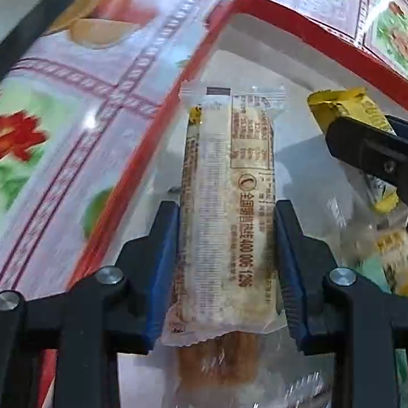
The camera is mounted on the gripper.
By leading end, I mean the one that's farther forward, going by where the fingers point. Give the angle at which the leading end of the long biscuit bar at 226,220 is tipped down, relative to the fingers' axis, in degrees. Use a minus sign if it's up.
-50
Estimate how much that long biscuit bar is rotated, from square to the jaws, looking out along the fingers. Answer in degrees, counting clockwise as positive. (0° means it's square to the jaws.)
2
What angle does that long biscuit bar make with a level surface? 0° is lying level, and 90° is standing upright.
9 degrees
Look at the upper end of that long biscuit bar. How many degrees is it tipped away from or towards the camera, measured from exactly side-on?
10 degrees away
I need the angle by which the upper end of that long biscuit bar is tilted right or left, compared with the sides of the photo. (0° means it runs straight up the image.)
1 degree right
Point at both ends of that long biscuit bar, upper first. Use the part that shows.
229,88 and 223,350
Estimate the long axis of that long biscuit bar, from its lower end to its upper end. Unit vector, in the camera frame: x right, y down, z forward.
[0.04, -0.98, 0.19]
